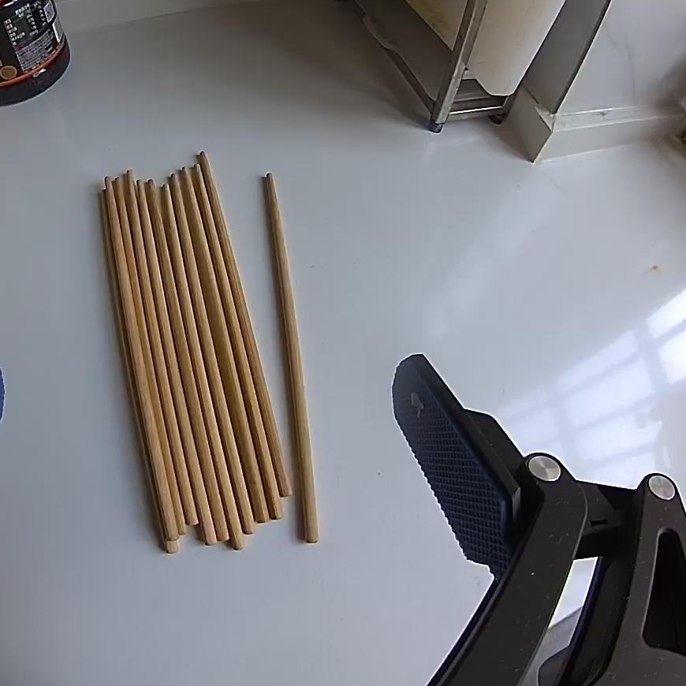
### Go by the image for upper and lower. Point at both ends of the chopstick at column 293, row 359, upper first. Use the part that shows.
column 268, row 174 and column 310, row 543

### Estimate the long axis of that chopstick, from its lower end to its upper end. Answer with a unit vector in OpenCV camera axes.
[-0.16, -0.94, 0.31]

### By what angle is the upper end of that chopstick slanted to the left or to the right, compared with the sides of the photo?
to the left by 7°

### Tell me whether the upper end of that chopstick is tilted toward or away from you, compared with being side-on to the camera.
away from me

